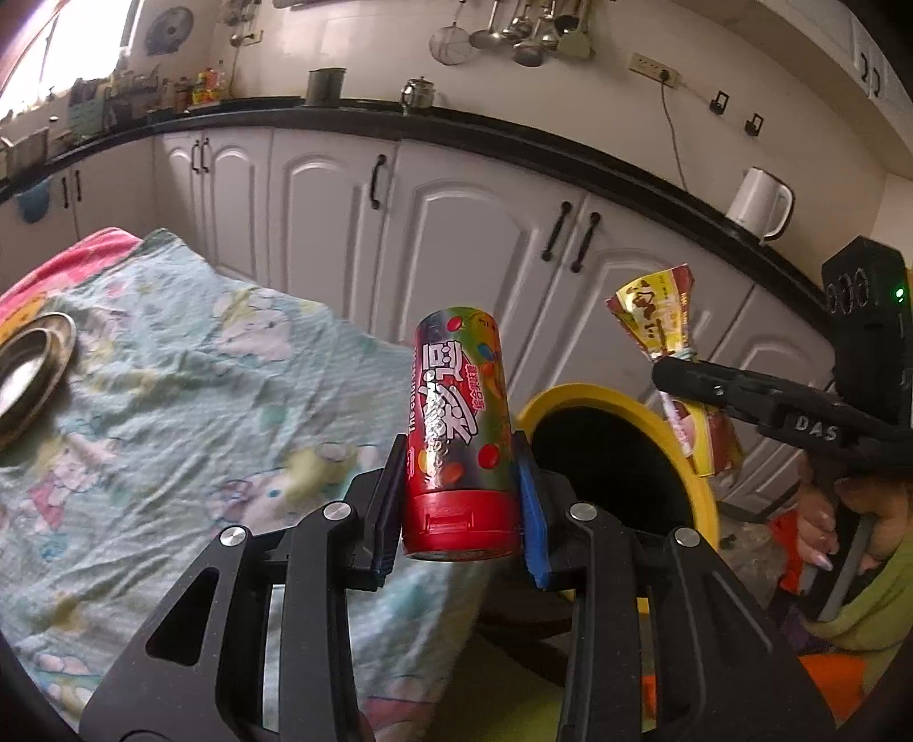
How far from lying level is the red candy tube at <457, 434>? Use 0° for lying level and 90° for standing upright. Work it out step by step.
Ends: upper <457, 306>; lower <457, 562>
Axis, lower to upper (right, down, forward): x=0.00, y=-0.79, z=0.62
Up: x=0.22, y=-0.73, z=-0.64
Result: 10°
